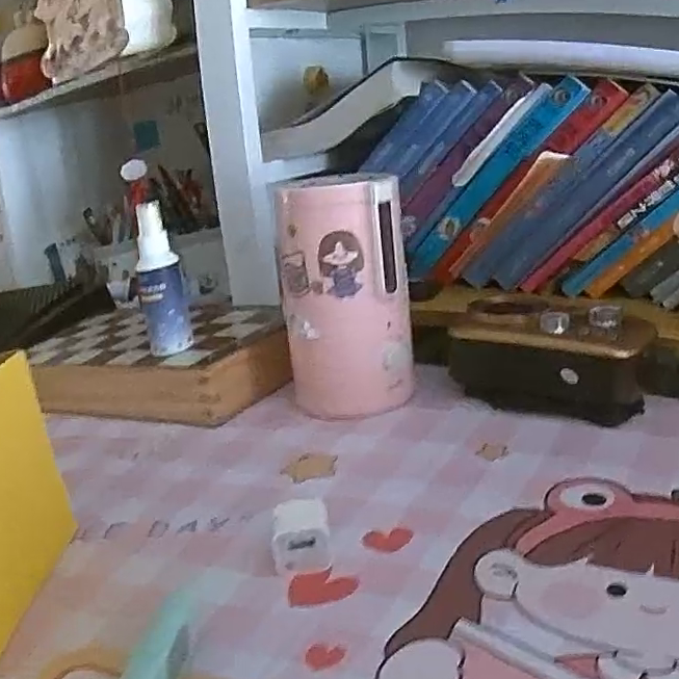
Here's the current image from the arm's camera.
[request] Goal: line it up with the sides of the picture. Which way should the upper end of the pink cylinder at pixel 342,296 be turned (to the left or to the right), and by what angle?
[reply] Turn it right by 4 degrees.
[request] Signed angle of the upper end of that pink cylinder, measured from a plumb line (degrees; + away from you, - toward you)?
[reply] 1
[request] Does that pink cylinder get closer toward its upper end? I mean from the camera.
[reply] Yep.
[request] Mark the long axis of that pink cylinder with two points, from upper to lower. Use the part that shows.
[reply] 335,175 and 351,418
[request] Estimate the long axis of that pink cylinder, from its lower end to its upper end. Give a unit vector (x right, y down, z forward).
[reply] x=-0.08, y=-0.95, z=-0.29
